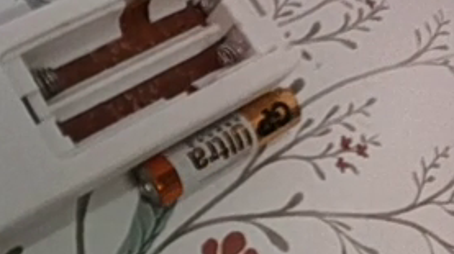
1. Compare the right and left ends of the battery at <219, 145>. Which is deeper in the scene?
Right
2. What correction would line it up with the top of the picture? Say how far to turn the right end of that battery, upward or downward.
Turn it 30 degrees down
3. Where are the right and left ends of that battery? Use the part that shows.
<298, 99> and <140, 191>
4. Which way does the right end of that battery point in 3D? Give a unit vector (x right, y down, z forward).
x=0.76, y=-0.43, z=0.49
